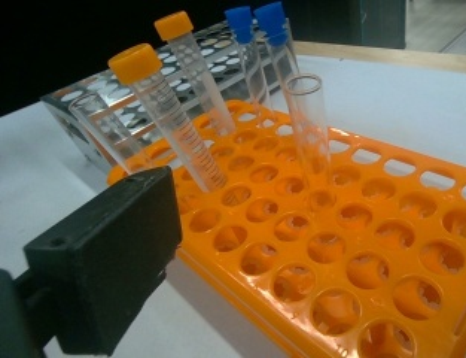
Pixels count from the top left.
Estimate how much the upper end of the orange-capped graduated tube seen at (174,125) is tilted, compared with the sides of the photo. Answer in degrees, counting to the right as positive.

-33

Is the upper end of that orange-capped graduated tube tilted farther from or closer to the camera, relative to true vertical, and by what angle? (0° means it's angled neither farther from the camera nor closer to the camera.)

1 deg closer

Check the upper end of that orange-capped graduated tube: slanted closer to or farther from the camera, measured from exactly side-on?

closer

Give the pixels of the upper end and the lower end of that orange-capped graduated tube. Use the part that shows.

(125,49) and (217,189)

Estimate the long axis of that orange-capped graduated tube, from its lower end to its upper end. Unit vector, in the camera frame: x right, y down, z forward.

x=-0.40, y=-0.70, z=-0.58

